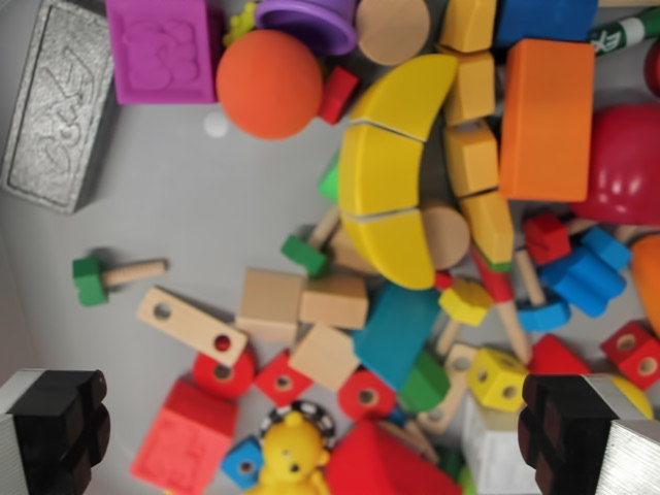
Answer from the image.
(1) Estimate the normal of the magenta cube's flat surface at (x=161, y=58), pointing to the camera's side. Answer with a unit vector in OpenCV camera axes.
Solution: x=0.04, y=0.28, z=-0.96
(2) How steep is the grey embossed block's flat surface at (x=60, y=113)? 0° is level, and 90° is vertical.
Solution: 2 degrees
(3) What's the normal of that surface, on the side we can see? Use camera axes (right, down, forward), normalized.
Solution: x=-0.02, y=0.33, z=-0.94
